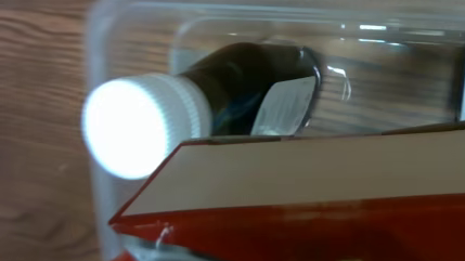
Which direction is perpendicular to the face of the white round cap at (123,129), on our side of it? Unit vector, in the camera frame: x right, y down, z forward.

(-0.54, 0.23, -0.81)

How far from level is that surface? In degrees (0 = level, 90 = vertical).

2 degrees

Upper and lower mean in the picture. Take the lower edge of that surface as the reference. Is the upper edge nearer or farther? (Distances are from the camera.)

nearer

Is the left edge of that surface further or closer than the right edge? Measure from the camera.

further

